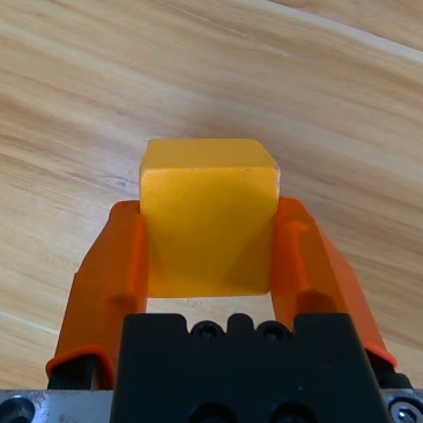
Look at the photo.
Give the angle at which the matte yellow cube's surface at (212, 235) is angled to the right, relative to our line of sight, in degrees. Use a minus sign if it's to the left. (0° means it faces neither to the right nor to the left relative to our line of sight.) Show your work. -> Normal (right, down, forward): x=0.06, y=0.36, z=-0.93
Result: 4
